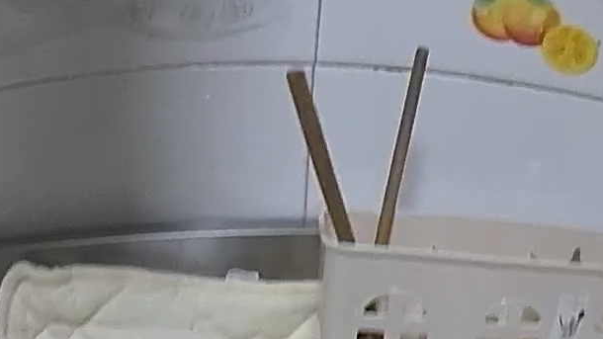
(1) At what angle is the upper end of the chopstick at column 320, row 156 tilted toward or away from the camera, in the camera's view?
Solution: Toward by 28°.
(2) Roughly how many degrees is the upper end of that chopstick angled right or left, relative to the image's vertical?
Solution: Left by 17°.
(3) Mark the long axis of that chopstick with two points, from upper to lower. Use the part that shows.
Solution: column 293, row 69 and column 346, row 243
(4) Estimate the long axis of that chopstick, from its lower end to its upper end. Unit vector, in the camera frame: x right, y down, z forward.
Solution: [-0.28, -0.83, -0.48]
